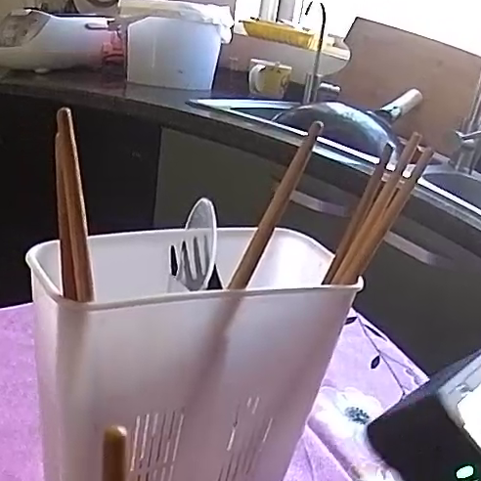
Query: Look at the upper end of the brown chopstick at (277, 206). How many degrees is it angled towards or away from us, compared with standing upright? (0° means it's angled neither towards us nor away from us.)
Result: 6° away
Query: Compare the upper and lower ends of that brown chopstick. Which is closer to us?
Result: upper
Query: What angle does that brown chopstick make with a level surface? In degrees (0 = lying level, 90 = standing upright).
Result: 76°
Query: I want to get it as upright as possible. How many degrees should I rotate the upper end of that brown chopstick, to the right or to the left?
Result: turn it 13° left
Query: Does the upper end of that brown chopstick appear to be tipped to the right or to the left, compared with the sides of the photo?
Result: right
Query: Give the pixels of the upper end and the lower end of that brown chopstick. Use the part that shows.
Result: (319, 121) and (234, 292)
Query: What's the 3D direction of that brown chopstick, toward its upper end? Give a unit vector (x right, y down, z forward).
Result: [0.41, -0.87, -0.28]
